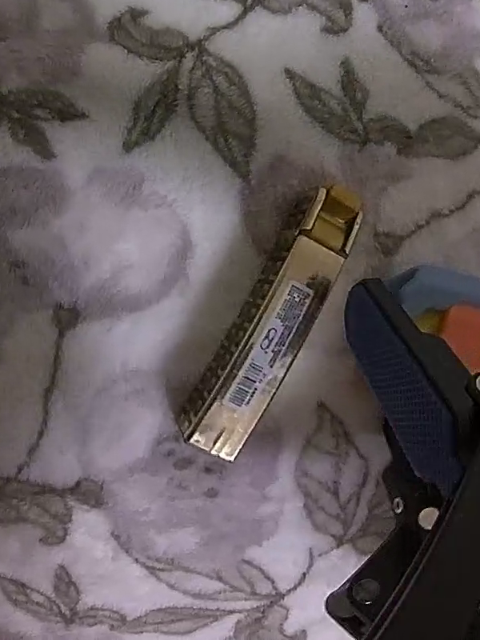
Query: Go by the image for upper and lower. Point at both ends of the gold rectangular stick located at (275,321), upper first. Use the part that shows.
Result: (341,187) and (200,448)
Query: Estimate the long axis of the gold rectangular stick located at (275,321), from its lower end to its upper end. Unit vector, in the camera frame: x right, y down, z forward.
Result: [0.47, -0.88, -0.02]
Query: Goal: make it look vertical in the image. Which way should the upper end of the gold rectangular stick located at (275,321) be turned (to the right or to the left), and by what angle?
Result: turn it 28 degrees to the left
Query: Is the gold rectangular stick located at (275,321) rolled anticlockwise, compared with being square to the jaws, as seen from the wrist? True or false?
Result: false
